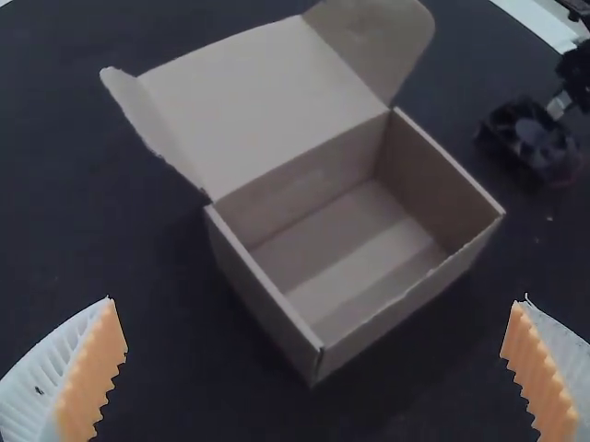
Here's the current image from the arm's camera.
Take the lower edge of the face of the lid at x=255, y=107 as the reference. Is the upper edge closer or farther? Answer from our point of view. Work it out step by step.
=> Normal (right, down, forward): (0.17, -0.40, -0.90)
Result: Farther.
